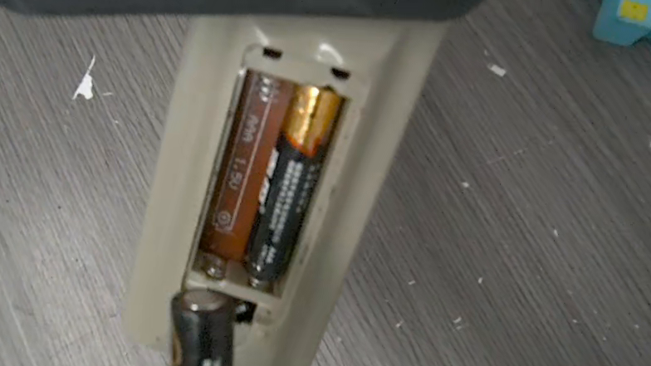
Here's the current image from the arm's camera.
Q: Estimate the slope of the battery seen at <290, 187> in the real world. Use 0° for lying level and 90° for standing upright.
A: 29°
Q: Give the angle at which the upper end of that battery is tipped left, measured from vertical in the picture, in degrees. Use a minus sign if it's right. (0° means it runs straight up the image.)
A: -17
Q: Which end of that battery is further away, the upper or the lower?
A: lower
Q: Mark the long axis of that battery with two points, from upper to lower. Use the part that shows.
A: <320, 86> and <260, 288>
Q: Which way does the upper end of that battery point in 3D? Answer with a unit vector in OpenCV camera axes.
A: (0.30, -0.89, -0.33)
